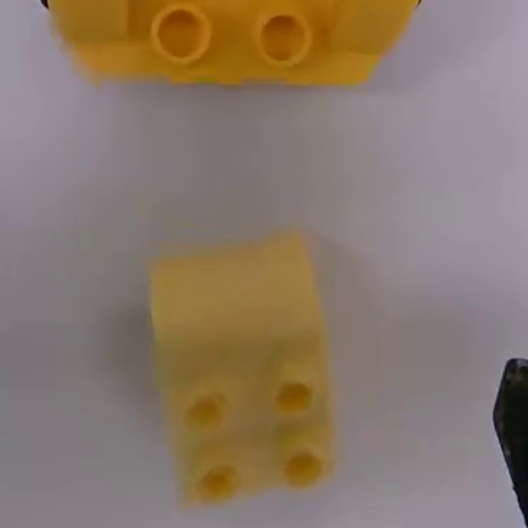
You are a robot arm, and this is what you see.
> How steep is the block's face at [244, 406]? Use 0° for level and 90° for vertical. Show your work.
Normal (right, down, forward): [0.22, 0.39, -0.89]
Up: [0.15, 0.38, -0.91]
Result: 4°
